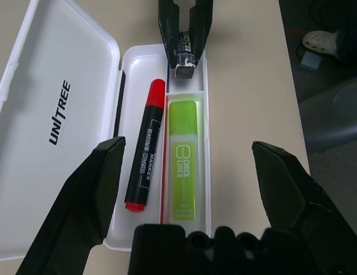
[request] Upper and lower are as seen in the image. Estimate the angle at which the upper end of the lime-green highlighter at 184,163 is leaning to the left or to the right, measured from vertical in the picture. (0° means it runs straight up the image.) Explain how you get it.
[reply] Ends: upper 183,100; lower 185,230
Result: 1° left
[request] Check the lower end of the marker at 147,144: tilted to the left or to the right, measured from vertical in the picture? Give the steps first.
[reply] Ends: lower 133,211; upper 160,79
Result: left
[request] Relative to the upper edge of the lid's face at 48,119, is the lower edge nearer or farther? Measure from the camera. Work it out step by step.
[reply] Normal (right, down, forward): x=0.87, y=-0.15, z=-0.46
Result: nearer
